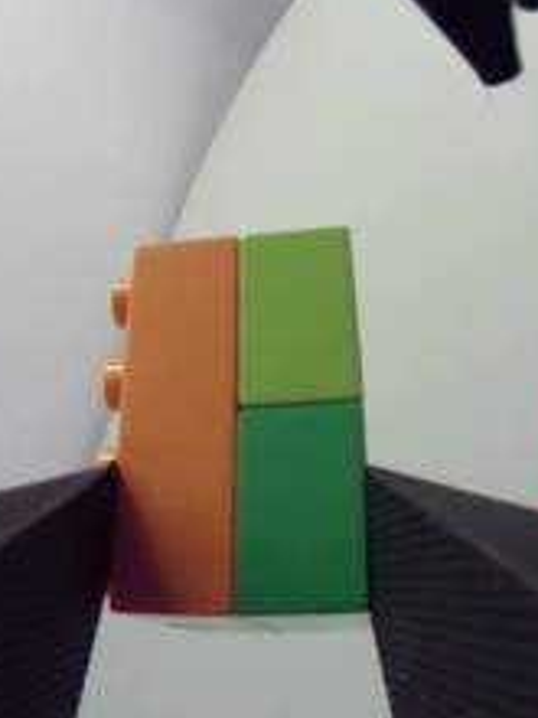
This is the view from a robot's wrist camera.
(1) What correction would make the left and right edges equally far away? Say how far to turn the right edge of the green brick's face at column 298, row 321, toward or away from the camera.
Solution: Turn it away from the camera by 5°.
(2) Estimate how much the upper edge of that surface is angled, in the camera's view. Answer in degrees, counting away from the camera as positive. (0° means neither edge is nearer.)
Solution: 21
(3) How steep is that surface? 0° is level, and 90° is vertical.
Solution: 50°.
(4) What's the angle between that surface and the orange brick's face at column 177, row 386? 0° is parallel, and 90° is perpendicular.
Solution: 0°.
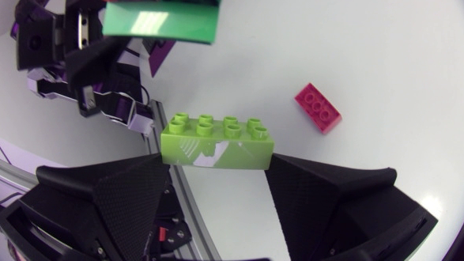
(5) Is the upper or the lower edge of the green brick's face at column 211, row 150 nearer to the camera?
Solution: The upper edge.
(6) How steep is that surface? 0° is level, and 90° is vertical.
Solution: 55°.
